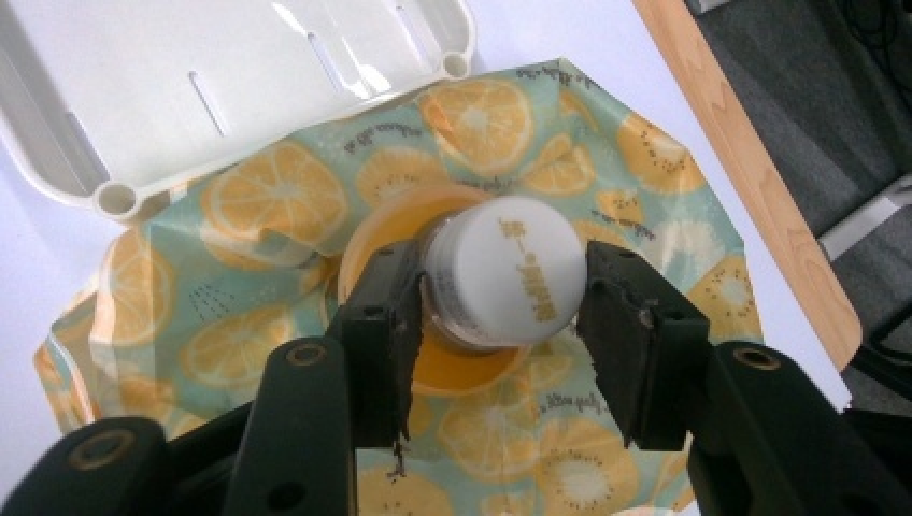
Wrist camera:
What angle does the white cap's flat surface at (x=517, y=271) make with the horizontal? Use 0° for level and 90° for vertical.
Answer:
9 deg
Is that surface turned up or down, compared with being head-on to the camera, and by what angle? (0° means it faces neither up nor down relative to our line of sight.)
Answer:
4 deg up
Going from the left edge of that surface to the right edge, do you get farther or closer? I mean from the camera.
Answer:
farther
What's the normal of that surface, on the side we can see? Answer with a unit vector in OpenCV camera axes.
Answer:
[0.17, -0.10, -0.98]
